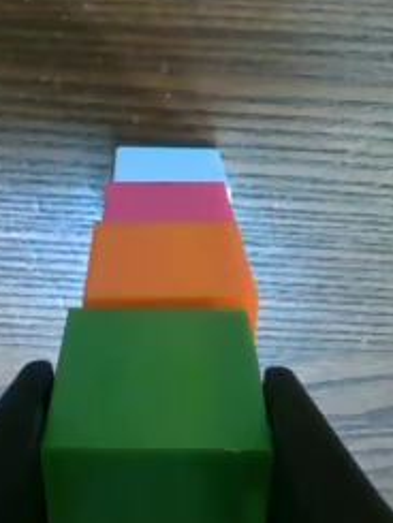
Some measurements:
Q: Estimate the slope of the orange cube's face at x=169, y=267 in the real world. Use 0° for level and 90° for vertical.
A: 87°
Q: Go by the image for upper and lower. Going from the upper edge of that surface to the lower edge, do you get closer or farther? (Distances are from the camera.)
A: closer
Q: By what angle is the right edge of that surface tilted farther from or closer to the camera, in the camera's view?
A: 1° farther
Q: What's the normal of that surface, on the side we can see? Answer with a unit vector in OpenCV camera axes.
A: x=0.02, y=-0.86, z=-0.51
